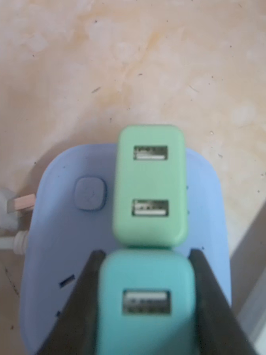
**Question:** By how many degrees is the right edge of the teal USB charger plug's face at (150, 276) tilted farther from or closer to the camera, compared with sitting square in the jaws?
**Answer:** 1° closer to the camera

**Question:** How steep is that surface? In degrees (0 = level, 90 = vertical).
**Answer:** 3°

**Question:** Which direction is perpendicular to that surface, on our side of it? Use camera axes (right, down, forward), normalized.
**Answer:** [-0.05, -0.13, -0.99]

